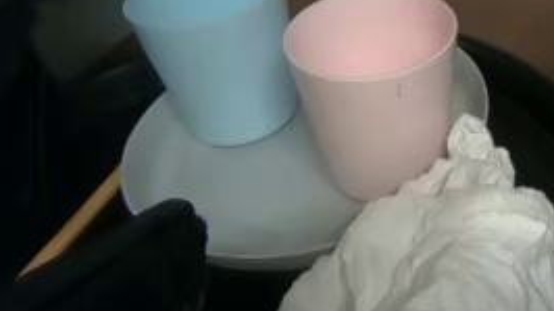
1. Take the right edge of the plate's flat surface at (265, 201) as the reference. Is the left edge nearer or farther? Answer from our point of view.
Farther
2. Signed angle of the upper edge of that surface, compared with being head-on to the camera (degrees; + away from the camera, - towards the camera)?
47
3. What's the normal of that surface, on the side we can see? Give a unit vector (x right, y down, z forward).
[-0.22, -0.75, -0.63]
